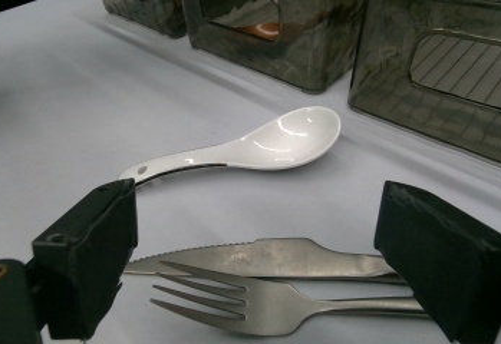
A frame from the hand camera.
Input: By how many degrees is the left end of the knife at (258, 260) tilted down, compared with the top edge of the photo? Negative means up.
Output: -2
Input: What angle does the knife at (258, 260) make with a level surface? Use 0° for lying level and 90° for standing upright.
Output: 1°
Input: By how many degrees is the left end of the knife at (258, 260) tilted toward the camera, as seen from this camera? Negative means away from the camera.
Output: -5
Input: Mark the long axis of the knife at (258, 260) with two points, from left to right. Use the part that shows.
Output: (125, 256) and (402, 264)
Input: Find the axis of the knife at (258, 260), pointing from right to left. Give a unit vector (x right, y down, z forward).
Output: x=-0.99, y=0.02, z=0.10
